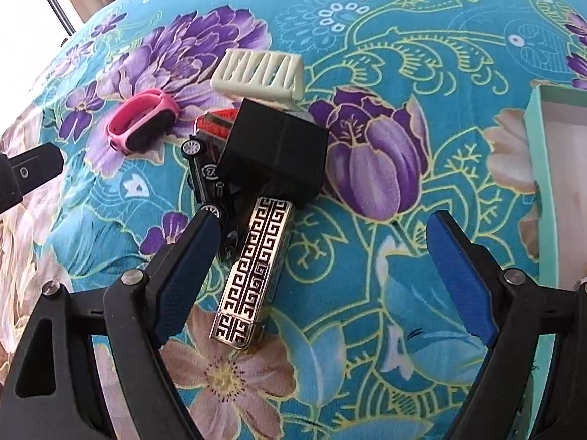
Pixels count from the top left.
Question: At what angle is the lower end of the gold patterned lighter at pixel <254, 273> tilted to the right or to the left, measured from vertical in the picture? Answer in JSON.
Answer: {"direction": "left", "degrees": 20}

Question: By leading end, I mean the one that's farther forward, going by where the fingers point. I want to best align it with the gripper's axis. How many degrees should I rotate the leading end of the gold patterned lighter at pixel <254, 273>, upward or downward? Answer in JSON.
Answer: {"turn": "down", "degrees": 39}

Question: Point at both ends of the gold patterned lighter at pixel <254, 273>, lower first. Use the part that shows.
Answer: <228, 345> and <281, 199>

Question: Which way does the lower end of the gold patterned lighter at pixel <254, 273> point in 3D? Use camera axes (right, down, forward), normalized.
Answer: x=-0.31, y=0.90, z=-0.30

